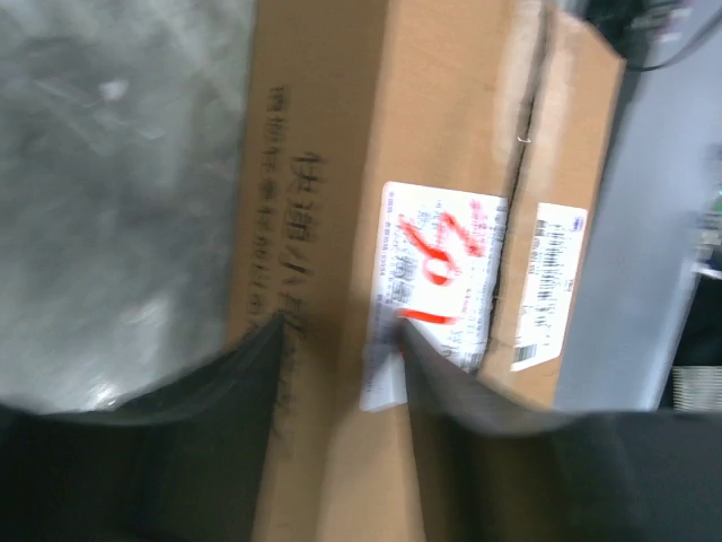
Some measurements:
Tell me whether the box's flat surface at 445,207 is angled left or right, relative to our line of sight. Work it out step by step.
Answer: Normal (right, down, forward): [0.61, 0.18, -0.78]
Result: Right.
